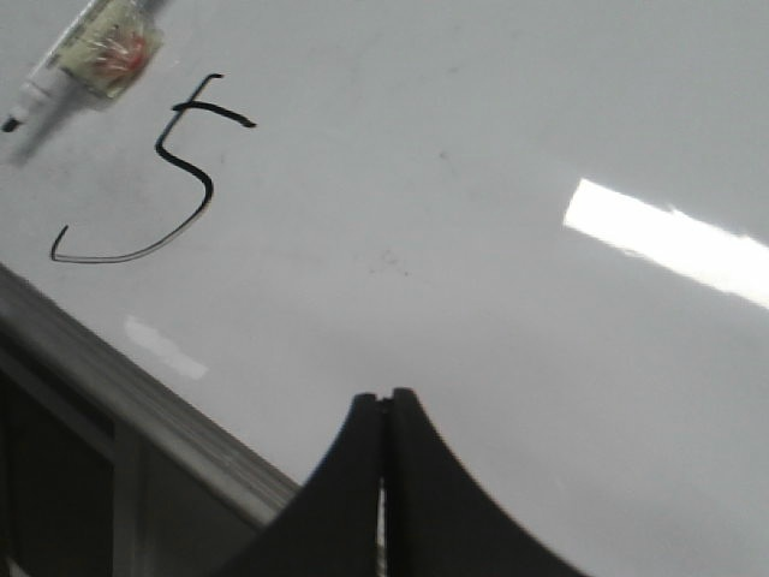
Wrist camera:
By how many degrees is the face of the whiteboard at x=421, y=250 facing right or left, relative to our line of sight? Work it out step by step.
Normal (right, down, forward): x=-0.22, y=-0.28, z=-0.94
Result: 10° left
